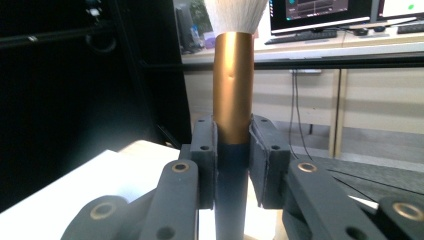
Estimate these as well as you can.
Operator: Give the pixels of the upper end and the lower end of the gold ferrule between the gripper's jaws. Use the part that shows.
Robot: column 234, row 32 and column 230, row 142
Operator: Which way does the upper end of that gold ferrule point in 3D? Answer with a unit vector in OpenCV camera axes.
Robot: (0.02, -0.99, -0.13)
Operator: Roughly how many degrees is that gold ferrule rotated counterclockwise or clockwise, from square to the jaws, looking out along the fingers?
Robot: 1° clockwise
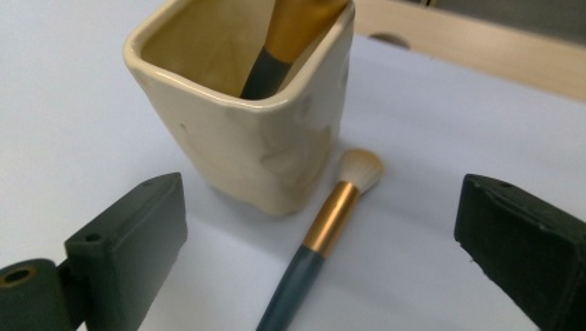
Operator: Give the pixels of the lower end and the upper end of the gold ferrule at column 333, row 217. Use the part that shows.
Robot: column 314, row 251 and column 351, row 184
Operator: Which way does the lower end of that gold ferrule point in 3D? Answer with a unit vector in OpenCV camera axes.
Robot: (-0.51, 0.80, -0.31)
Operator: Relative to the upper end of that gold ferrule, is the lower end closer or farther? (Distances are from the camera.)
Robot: Closer
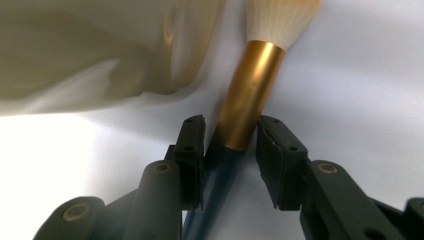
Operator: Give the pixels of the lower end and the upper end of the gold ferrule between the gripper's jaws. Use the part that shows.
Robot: column 226, row 146 and column 269, row 43
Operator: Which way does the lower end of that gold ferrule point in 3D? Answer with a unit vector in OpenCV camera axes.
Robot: (-0.36, 0.91, 0.23)
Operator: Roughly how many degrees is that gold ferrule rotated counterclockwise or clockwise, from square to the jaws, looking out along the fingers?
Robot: 20° clockwise
